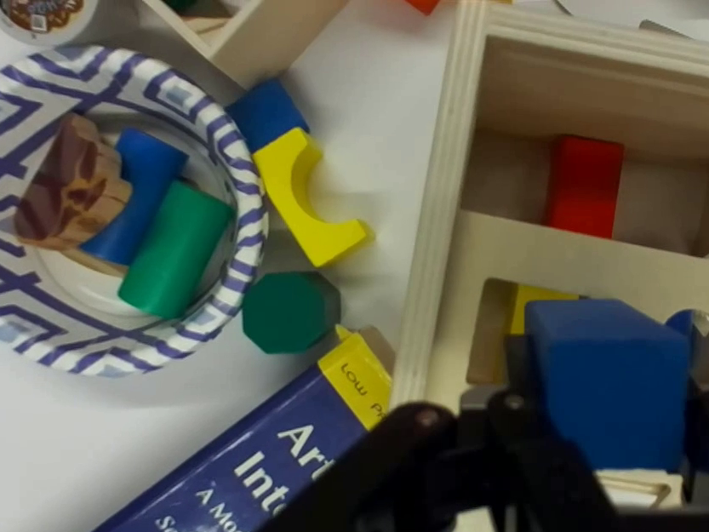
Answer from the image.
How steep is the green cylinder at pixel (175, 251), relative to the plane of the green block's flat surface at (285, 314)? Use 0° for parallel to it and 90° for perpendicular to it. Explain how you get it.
Ends: upper (204, 192); lower (146, 312)
Axis, lower to upper (right, down, forward): (0.44, -0.90, -0.02)
Other normal: (-0.18, 0.01, -0.98)
Result: 4 degrees.
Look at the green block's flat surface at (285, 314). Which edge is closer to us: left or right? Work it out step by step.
Normal (right, down, forward): (-0.18, 0.01, -0.98)
Result: The right edge.
